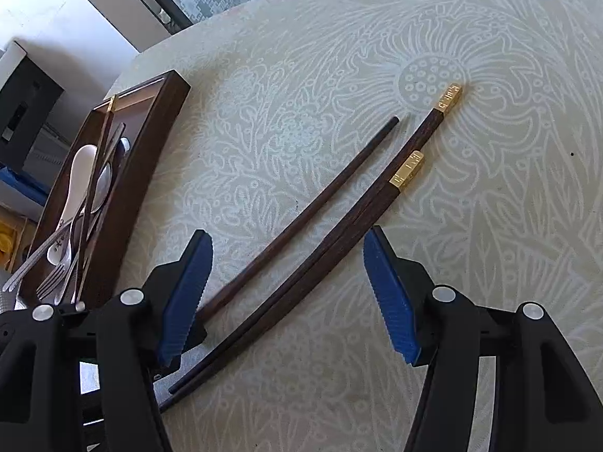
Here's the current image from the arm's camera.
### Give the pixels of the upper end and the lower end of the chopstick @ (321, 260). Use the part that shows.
(461, 86) and (158, 407)

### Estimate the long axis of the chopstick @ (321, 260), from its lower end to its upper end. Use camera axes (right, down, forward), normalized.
[0.67, -0.74, -0.06]

